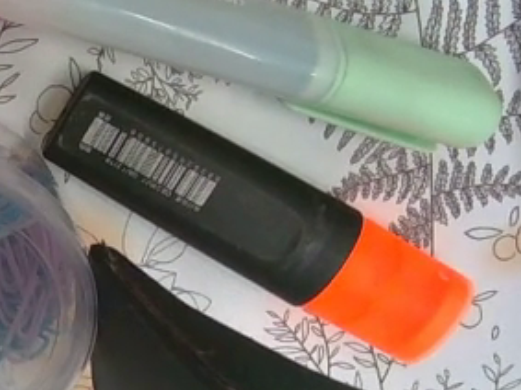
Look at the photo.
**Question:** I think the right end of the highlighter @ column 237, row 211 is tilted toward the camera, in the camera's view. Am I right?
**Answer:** No

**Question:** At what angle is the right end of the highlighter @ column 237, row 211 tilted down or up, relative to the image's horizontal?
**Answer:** 30° down

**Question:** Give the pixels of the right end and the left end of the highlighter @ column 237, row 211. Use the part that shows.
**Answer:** column 450, row 333 and column 61, row 111

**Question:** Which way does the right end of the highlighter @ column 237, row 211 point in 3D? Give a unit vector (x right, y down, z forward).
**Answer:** (0.79, 0.48, 0.38)

